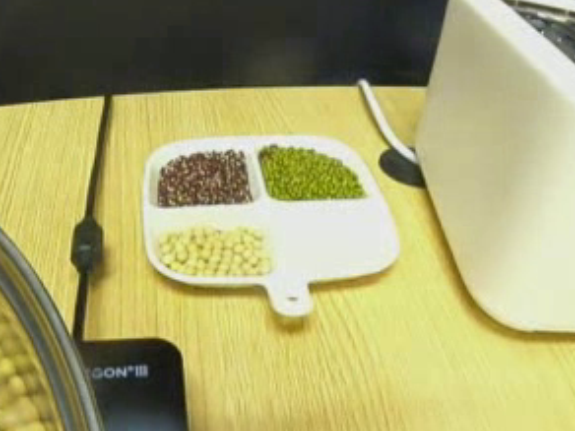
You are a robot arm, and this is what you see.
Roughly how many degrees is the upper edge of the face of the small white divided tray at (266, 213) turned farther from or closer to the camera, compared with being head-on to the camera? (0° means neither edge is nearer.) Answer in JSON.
{"direction": "farther", "degrees": 52}
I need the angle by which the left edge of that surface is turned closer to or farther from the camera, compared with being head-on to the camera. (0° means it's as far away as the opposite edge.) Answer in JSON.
{"direction": "closer", "degrees": 2}
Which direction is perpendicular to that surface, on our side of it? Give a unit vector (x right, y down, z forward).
[0.05, -0.78, -0.62]
